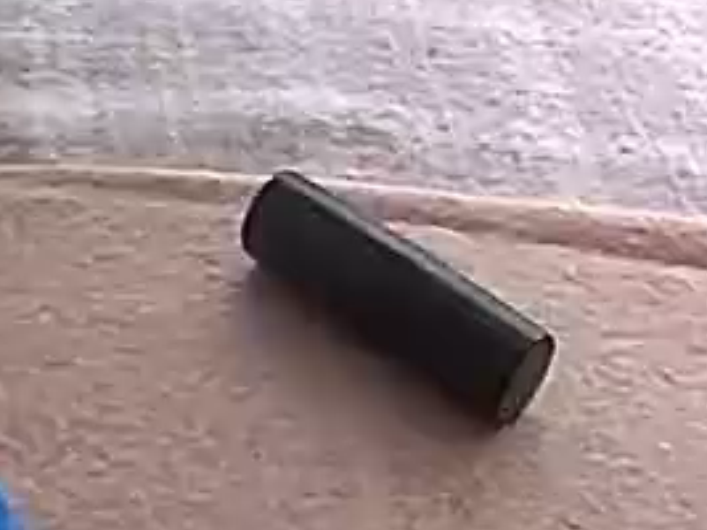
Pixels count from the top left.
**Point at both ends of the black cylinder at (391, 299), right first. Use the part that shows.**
(536, 397) and (243, 208)

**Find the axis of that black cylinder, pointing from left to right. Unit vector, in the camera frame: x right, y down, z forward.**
x=0.80, y=0.48, z=-0.36

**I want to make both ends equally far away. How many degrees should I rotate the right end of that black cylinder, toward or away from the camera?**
Turn it 20 degrees away from the camera

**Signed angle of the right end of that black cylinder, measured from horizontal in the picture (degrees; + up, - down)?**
-33

